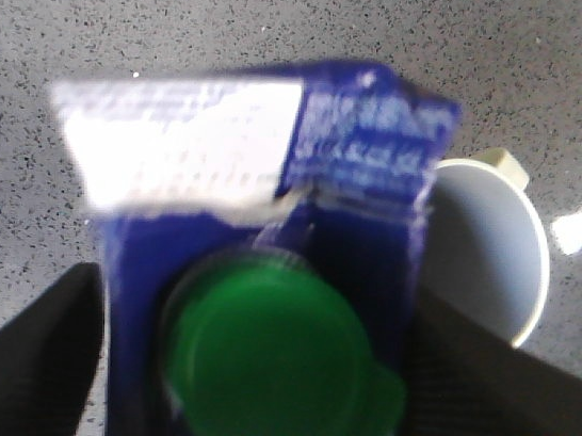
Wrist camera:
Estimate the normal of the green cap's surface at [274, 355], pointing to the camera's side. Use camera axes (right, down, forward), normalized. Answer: (0.24, 0.02, -0.97)
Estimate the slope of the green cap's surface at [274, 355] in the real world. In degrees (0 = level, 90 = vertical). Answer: 9°
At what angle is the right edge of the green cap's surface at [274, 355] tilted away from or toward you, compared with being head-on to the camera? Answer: away by 12°
